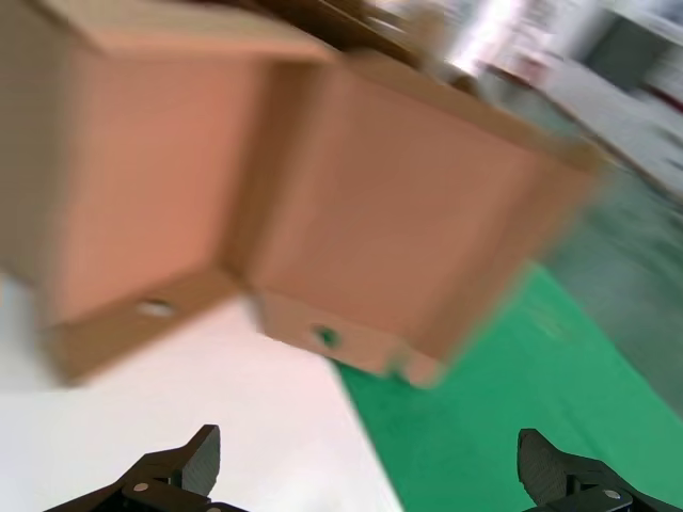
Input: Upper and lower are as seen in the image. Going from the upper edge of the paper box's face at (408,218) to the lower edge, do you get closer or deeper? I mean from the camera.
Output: deeper
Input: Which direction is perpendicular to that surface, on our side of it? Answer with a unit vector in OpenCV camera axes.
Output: [-0.21, 0.51, -0.83]
